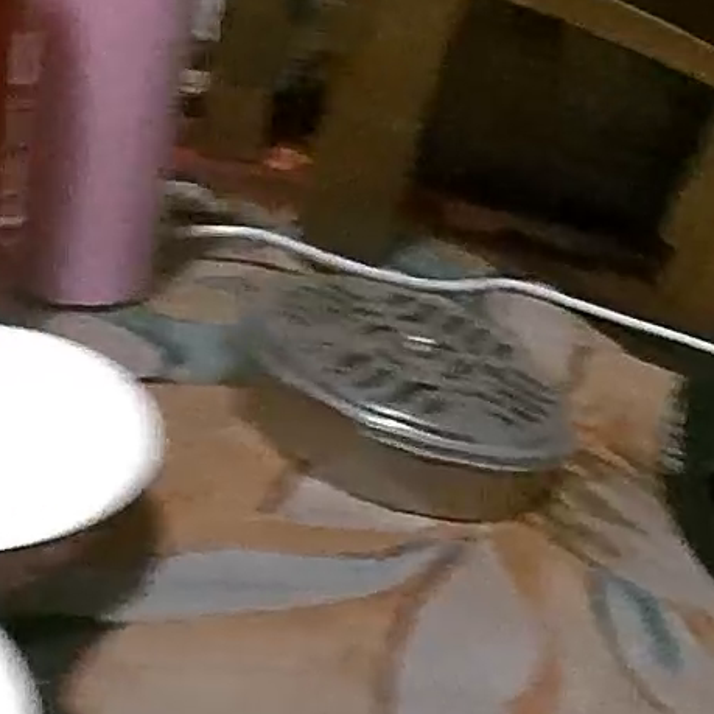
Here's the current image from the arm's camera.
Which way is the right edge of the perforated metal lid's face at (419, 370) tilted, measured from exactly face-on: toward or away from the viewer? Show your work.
Normal (right, down, forward): (0.28, -0.86, -0.43)
Result: away
